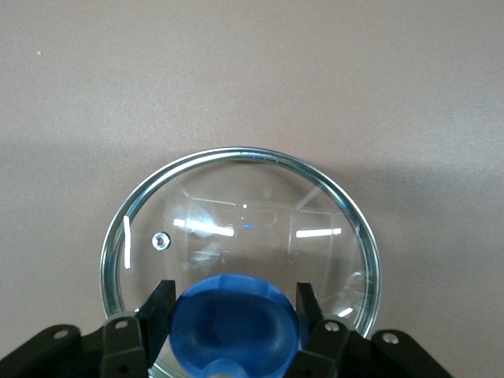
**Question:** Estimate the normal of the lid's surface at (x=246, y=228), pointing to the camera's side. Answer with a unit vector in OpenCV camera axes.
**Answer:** (-0.05, 0.10, -0.99)

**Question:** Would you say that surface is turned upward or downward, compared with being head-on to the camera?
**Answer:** Down.

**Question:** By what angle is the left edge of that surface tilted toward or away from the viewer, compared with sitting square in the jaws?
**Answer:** Away by 3 deg.

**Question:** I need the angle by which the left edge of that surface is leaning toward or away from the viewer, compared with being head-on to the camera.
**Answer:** Away by 4 deg.

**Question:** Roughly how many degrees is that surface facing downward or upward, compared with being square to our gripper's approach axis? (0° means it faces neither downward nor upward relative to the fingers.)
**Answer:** Down by 1 deg.

